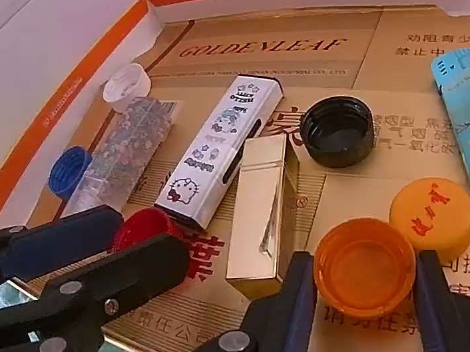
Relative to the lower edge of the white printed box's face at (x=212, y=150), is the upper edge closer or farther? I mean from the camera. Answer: Farther
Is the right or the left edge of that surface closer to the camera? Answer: The right edge
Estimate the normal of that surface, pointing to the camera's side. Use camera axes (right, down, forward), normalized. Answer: x=-0.40, y=-0.54, z=-0.74
